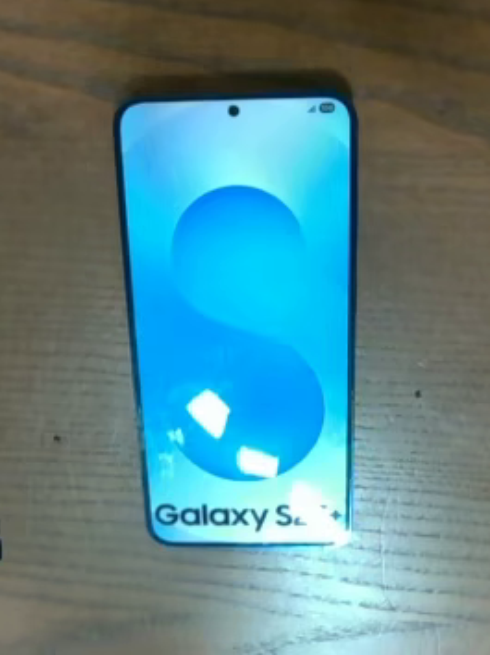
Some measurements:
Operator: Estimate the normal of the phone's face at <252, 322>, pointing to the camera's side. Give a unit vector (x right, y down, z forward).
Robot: [-0.06, 0.27, -0.96]
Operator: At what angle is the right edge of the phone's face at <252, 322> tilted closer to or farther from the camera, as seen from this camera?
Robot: closer by 3°
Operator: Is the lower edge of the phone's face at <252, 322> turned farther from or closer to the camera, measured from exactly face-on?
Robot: farther
